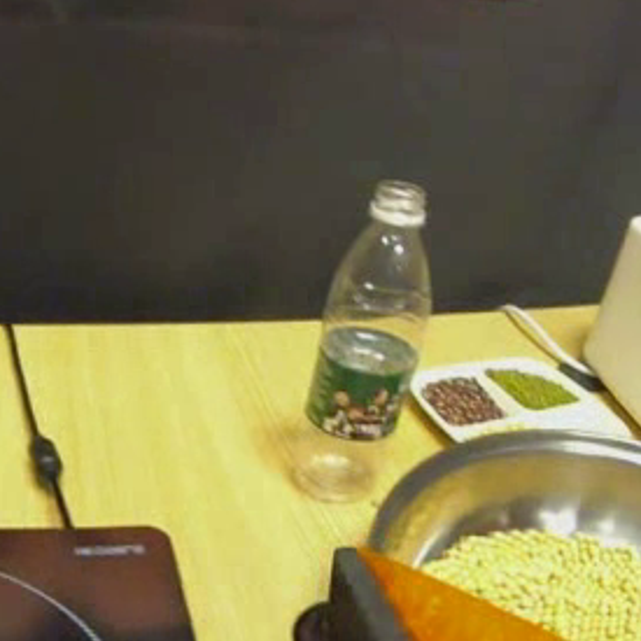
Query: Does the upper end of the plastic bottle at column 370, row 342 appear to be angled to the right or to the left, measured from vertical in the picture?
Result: to the right
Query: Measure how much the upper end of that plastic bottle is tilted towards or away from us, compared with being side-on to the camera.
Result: 23 deg towards us
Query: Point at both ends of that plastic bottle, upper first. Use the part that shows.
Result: column 406, row 183 and column 324, row 499
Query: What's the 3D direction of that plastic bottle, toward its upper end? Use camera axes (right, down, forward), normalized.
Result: x=0.18, y=-0.92, z=-0.34
